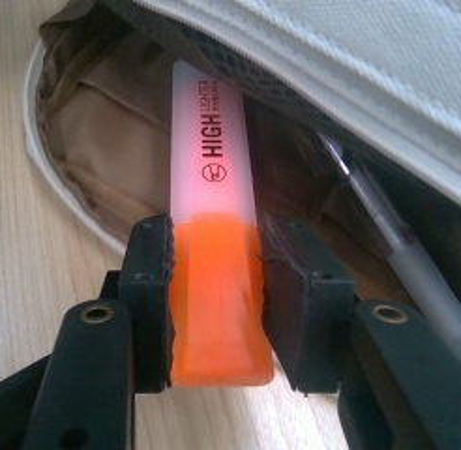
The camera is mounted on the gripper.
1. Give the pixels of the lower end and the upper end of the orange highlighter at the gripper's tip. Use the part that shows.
(220,386) and (208,60)
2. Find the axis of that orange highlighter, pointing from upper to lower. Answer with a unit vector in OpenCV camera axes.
(0.05, 0.82, -0.56)
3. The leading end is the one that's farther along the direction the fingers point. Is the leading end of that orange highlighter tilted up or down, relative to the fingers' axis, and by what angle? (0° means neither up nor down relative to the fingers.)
Up by 38°.
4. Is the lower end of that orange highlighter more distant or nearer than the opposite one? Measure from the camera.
Nearer.
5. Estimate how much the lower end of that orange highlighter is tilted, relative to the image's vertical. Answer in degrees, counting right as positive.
2
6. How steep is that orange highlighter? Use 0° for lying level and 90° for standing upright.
11°.
